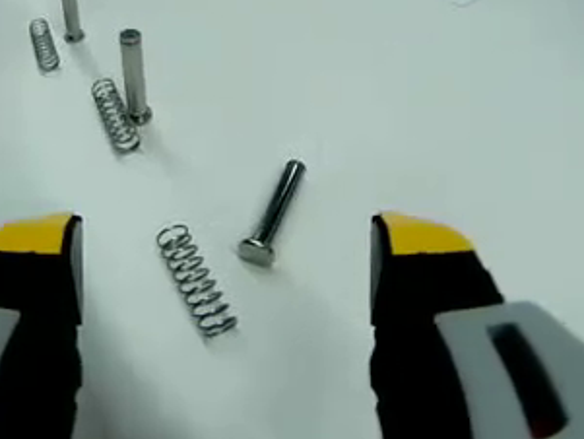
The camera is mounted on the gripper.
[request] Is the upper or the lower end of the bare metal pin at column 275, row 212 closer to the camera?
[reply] lower
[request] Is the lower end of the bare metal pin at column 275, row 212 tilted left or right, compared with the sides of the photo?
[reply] left
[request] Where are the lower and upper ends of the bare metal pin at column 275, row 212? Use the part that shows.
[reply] column 250, row 263 and column 298, row 160
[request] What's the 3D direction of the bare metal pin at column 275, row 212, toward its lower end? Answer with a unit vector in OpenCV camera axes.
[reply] (-0.29, 0.74, -0.61)
